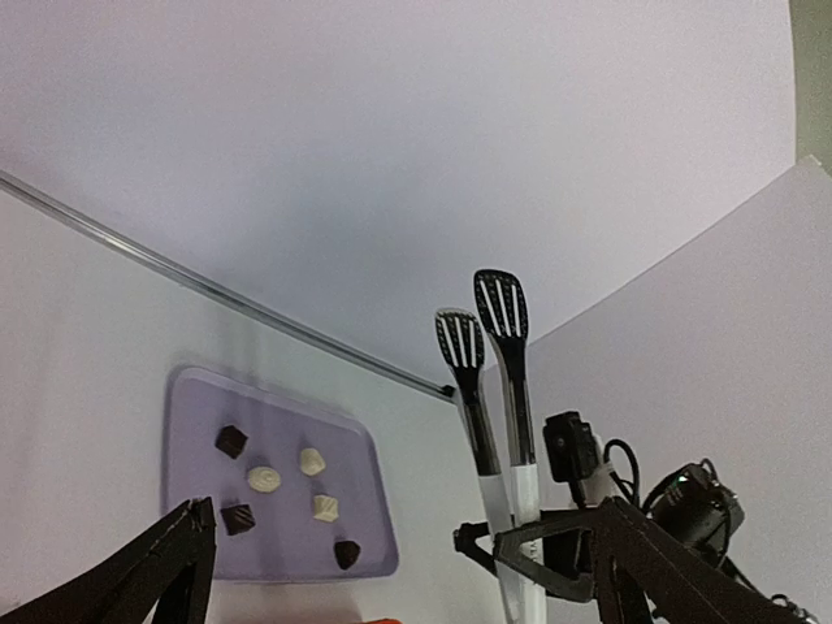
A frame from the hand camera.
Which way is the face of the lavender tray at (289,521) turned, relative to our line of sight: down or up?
up

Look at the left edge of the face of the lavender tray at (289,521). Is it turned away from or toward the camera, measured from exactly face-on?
toward the camera

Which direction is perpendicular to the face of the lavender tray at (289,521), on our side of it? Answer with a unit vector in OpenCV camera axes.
[0.78, -0.52, -0.36]

